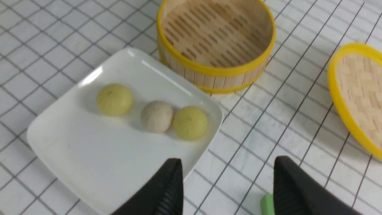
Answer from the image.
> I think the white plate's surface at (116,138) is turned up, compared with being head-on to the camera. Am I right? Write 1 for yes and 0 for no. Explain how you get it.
Normal (right, down, forward): [0.04, -0.50, -0.87]
Result: 1
